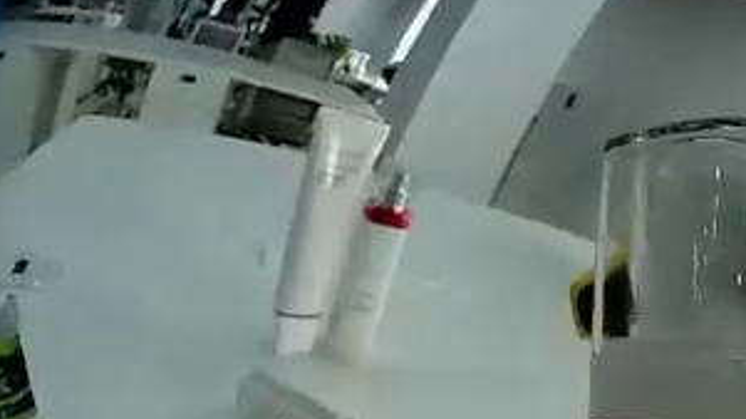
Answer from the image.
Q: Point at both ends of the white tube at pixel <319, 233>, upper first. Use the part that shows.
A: <358, 114> and <293, 355>
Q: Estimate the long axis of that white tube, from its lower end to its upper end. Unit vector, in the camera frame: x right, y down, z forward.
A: x=0.29, y=-0.93, z=-0.22
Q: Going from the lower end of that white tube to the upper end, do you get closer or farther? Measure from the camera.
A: closer
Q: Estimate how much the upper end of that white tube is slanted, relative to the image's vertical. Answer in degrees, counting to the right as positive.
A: 15
